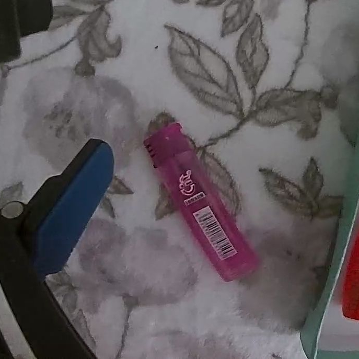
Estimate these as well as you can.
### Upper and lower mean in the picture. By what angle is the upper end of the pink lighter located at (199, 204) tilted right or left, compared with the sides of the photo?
left by 30°

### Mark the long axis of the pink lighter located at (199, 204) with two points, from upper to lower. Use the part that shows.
(159, 129) and (243, 276)

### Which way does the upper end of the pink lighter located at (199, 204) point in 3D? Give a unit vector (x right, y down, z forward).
[-0.46, -0.89, 0.05]

